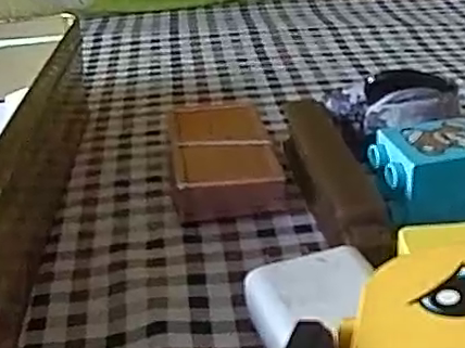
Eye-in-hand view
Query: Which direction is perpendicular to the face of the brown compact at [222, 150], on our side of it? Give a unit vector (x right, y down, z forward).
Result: [-0.03, -0.87, -0.50]
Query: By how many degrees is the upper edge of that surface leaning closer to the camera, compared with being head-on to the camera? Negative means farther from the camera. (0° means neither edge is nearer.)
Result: -62
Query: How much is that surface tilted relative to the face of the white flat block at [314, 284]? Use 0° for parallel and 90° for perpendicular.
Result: 4°
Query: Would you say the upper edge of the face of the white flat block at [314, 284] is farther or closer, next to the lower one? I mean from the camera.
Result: Farther
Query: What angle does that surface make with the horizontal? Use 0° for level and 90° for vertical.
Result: 3°
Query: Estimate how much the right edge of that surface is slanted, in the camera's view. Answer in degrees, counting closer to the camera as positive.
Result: 4
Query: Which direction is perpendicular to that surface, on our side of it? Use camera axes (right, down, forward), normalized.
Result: [-0.09, -0.86, -0.50]
